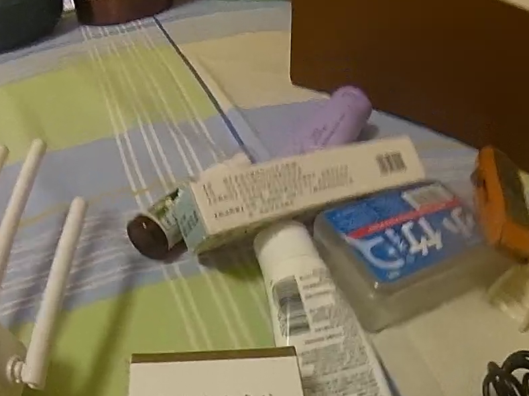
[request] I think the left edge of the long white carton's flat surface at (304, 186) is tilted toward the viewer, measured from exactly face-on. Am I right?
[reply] Yes.
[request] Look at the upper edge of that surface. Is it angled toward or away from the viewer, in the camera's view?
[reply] Away from the viewer.
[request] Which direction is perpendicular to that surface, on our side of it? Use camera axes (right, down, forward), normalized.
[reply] x=0.31, y=-0.38, z=-0.87
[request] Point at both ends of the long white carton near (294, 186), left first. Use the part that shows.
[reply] (160, 228) and (430, 154)
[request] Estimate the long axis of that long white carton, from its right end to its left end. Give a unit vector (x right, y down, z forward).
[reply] x=-0.87, y=0.27, z=-0.41
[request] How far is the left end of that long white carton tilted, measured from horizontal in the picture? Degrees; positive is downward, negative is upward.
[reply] 15
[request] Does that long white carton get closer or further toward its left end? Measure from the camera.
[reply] Closer.
